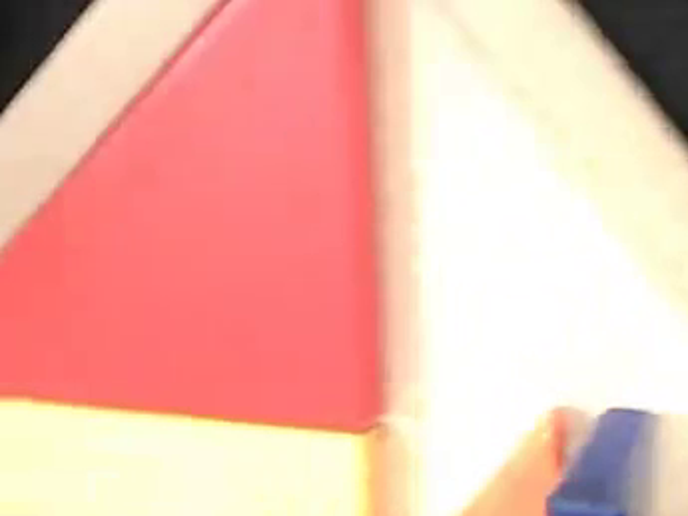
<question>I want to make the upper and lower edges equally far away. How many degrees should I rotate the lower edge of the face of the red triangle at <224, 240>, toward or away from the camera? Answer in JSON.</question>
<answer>{"turn": "toward", "degrees": 11}</answer>
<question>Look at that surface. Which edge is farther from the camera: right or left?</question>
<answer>the left edge</answer>
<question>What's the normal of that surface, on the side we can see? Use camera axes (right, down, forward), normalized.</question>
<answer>x=-0.28, y=0.19, z=-0.94</answer>
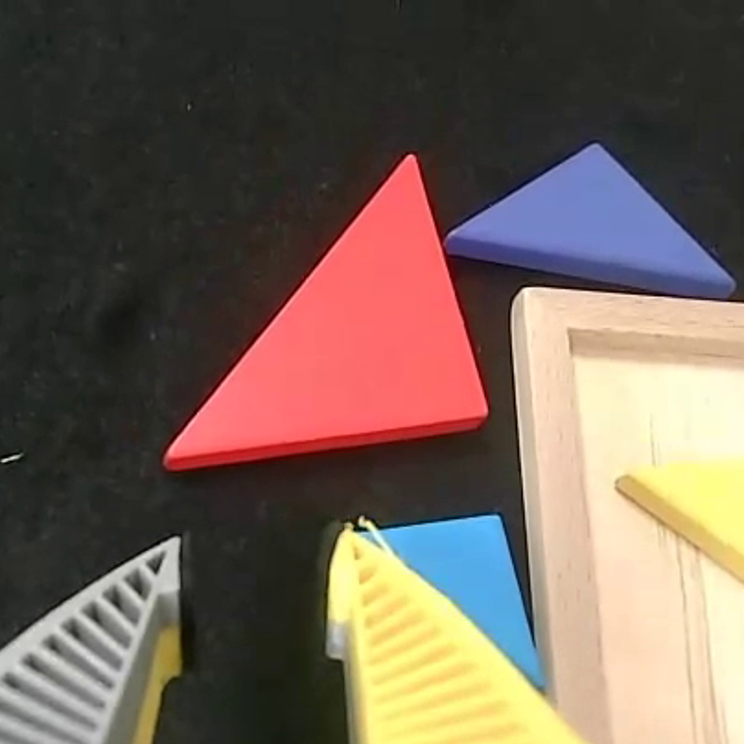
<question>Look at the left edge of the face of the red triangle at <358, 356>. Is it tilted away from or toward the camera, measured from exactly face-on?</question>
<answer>toward</answer>
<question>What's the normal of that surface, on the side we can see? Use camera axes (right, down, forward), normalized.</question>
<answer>x=0.20, y=-0.39, z=-0.90</answer>
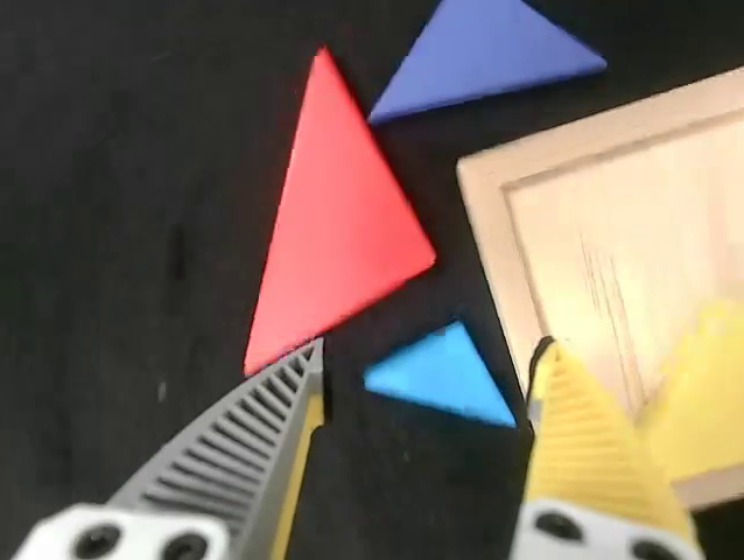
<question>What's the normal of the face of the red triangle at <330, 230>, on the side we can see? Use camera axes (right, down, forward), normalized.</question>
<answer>x=-0.06, y=0.18, z=-0.98</answer>
